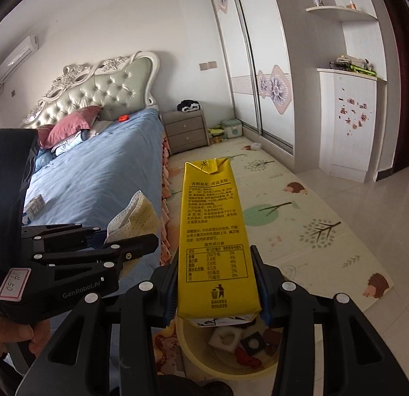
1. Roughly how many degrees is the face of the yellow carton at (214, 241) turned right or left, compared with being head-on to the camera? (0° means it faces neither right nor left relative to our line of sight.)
left by 5 deg
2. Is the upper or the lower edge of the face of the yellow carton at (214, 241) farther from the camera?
upper
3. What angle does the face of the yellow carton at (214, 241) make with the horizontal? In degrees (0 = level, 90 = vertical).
9 deg
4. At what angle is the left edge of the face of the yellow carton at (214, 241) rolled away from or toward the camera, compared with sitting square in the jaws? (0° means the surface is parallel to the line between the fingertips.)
away by 4 deg
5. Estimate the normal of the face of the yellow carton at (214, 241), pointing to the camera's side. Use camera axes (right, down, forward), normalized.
(-0.11, -0.72, -0.69)
